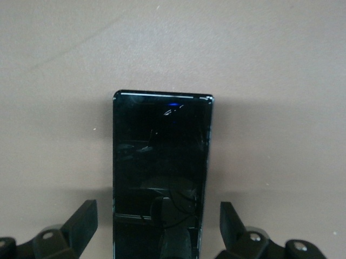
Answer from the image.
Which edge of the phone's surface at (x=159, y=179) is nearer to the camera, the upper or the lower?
Upper.

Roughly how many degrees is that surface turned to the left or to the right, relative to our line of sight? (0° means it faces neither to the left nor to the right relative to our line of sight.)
4° left.

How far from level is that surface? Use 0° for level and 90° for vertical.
1°.

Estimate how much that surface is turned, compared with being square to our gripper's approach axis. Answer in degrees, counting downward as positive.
6

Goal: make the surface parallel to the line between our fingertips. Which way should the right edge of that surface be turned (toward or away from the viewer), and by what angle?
Turn it 1° away from the viewer.

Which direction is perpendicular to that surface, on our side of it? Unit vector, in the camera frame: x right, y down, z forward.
x=-0.01, y=0.21, z=-0.98

